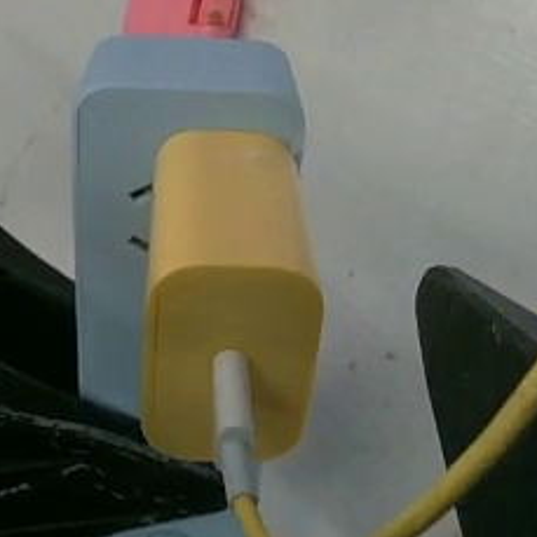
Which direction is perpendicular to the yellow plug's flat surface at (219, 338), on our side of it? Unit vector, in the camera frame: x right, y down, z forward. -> x=0.01, y=0.54, z=-0.84
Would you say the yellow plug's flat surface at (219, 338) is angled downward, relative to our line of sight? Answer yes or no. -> Yes.
